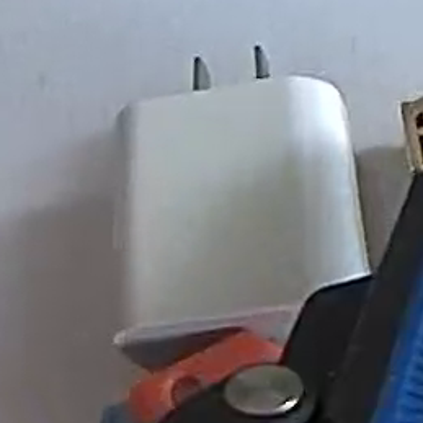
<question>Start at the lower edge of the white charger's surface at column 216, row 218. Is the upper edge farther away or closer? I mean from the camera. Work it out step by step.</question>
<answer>Normal (right, down, forward): x=-0.31, y=-0.41, z=-0.86
Result: Farther away.</answer>
